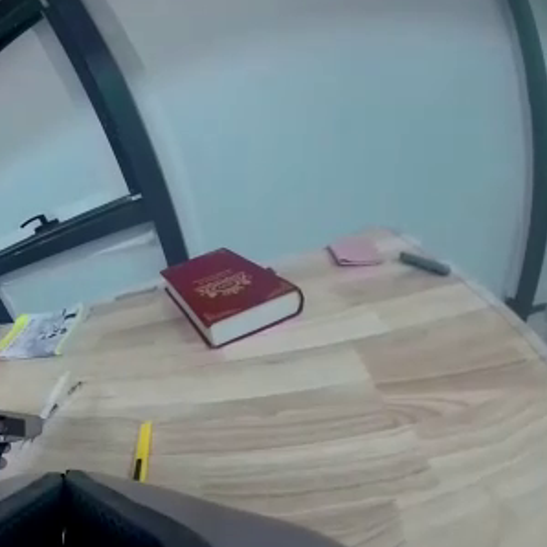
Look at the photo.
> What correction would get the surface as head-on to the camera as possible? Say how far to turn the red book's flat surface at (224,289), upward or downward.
turn it 62 deg down
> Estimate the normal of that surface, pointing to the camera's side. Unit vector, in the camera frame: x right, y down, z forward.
x=-0.09, y=-0.89, z=-0.44
